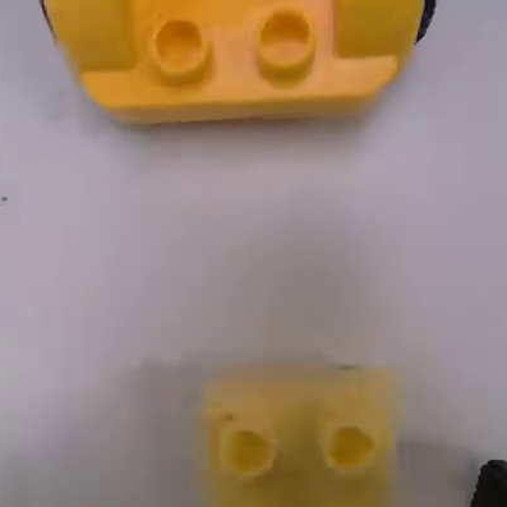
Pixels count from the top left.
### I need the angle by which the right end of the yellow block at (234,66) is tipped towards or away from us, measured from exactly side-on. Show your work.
Ends: right (413,71); left (53,62)
Axis, left to right (right, down, forward): (1.00, 0.05, -0.04)
Result: Towards by 6°.

